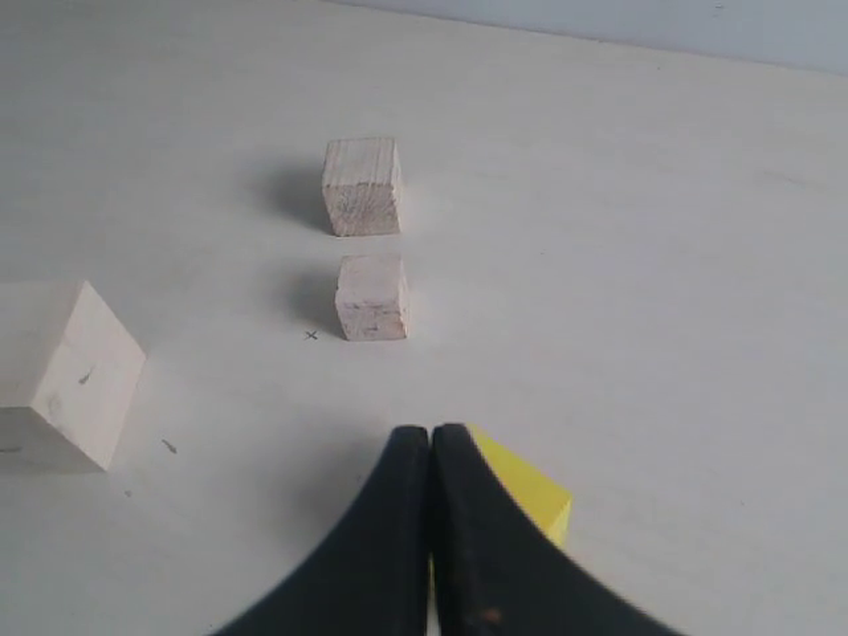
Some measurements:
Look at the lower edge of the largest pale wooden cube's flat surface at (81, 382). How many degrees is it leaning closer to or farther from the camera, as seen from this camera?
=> farther from the camera by 3 degrees
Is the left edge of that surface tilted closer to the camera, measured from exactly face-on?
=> yes
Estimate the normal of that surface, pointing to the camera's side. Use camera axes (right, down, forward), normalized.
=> (1.00, 0.00, -0.03)
